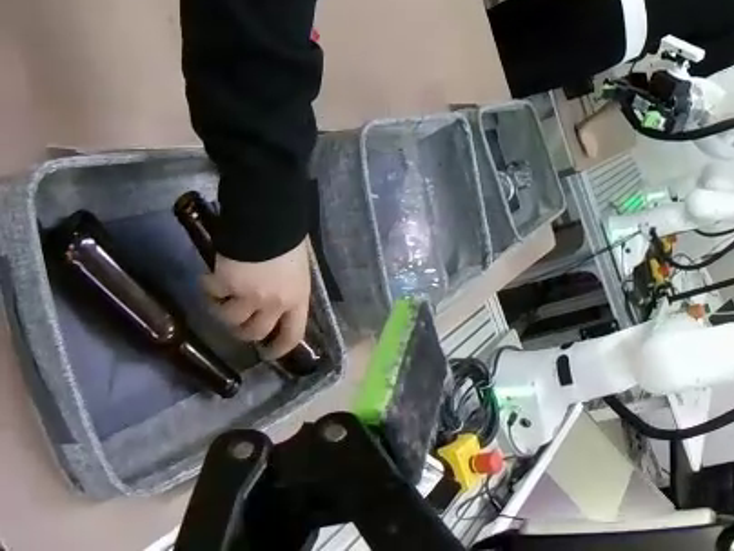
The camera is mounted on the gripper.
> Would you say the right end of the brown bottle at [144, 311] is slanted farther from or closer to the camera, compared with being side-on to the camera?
Farther from the camera.
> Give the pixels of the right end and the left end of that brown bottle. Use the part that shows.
[236, 393] and [59, 223]
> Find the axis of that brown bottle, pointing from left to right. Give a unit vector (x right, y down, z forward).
(0.51, 0.61, 0.61)
